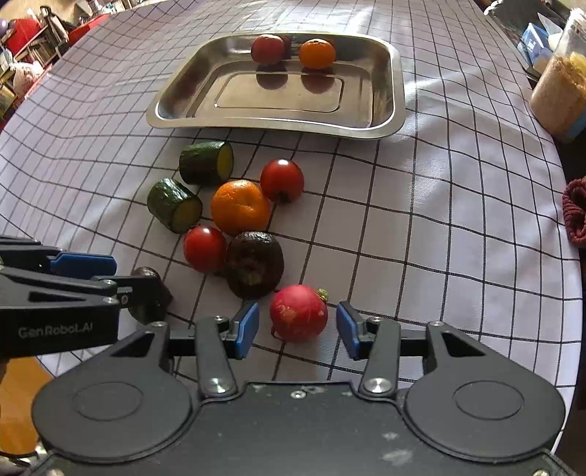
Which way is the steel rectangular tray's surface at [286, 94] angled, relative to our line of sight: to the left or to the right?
left
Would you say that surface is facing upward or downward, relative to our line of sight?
up
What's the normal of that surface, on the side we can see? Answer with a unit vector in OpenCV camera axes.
[-0.10, -0.35, -0.93]
